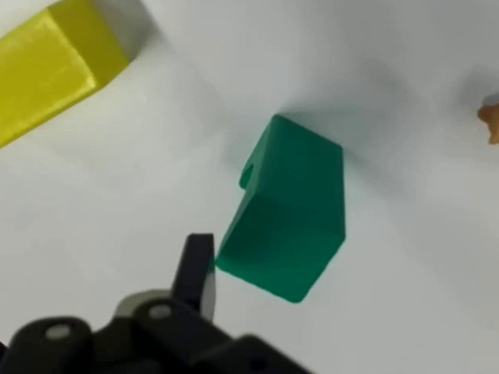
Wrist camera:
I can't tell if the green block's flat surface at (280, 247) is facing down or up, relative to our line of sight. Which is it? down
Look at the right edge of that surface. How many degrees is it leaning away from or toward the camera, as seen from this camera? toward by 5°
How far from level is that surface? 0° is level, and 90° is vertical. 5°
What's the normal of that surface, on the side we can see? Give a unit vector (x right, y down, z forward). (-0.13, 0.41, -0.90)
